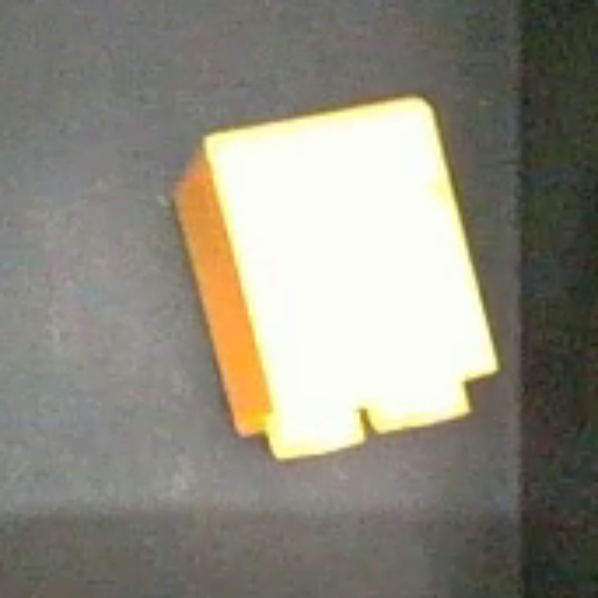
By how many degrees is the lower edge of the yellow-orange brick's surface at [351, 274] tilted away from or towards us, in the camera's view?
7 degrees towards.
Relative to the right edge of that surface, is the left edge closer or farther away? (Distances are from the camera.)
Closer.
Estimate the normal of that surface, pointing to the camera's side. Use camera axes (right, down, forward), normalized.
(0.15, -0.11, -0.98)
